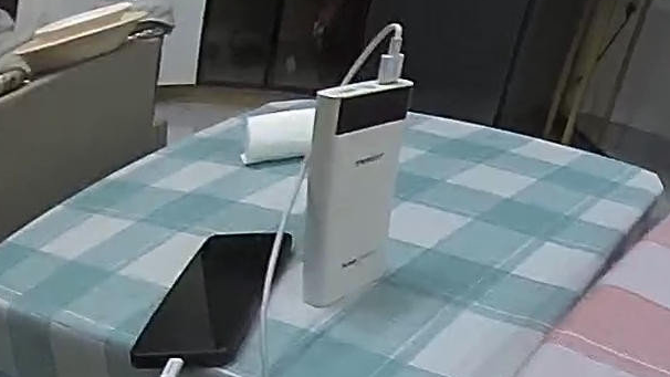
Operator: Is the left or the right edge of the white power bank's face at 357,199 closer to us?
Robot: left
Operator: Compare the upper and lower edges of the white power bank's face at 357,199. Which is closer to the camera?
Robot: upper
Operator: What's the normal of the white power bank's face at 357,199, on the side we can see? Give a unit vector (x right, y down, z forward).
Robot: (0.64, 0.27, -0.72)
